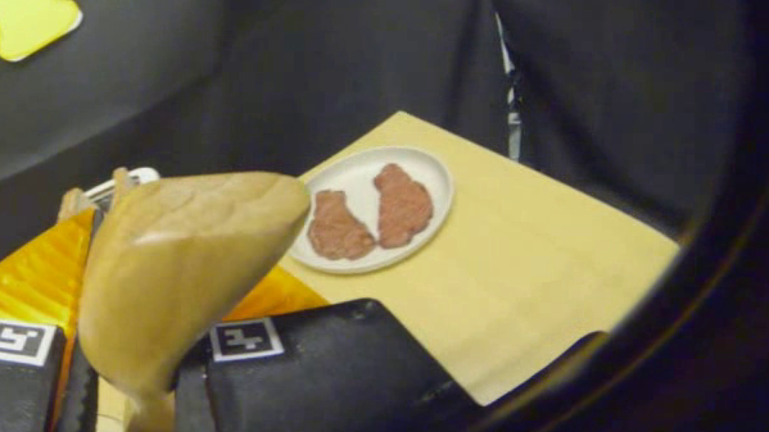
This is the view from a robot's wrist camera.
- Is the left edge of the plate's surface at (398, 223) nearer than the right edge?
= no
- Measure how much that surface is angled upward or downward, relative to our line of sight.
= 38 degrees up
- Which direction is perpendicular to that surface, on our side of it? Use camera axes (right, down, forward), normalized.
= [-0.21, -0.62, -0.76]
